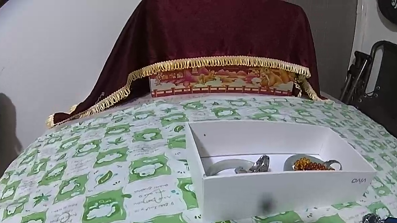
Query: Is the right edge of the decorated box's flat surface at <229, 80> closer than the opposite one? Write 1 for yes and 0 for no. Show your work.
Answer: Normal (right, down, forward): [0.12, 0.37, -0.92]
Result: 0
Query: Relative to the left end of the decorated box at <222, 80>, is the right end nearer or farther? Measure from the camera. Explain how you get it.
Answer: Ends: right <294, 84>; left <150, 87>
Axis, left to right (right, down, forward): [0.99, -0.09, 0.09]
Result: Farther.
